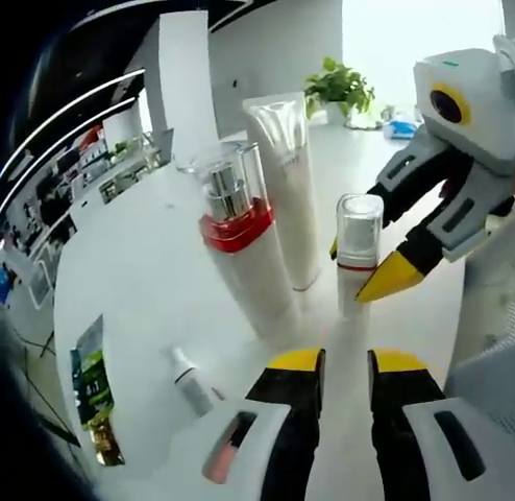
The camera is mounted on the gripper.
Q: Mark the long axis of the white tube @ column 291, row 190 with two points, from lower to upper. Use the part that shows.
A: column 309, row 289 and column 278, row 92
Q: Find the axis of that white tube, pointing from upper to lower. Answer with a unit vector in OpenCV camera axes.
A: (0.26, 0.80, 0.53)
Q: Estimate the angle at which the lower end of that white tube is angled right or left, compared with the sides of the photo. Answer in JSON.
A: {"direction": "right", "degrees": 9}
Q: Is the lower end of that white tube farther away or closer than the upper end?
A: Farther away.
